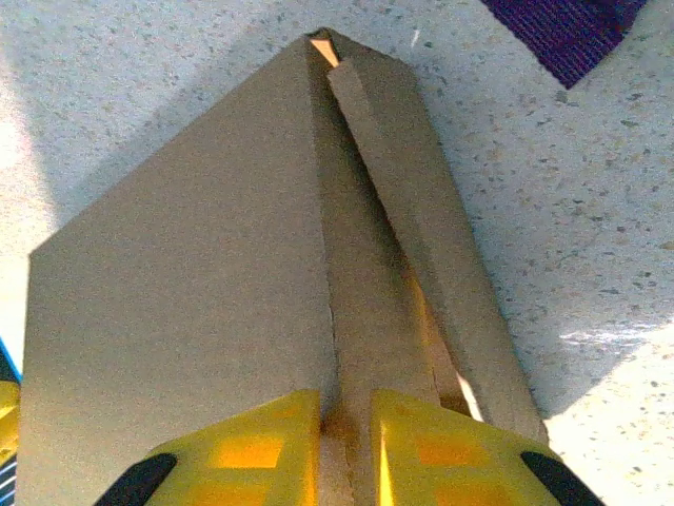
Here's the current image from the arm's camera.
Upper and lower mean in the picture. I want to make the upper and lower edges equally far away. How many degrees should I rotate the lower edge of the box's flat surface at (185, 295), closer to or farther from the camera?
Turn it 6 deg farther from the camera

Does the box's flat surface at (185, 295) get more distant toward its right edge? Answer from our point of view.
No

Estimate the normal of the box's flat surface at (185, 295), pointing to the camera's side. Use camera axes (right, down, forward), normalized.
x=-0.65, y=-0.11, z=-0.75

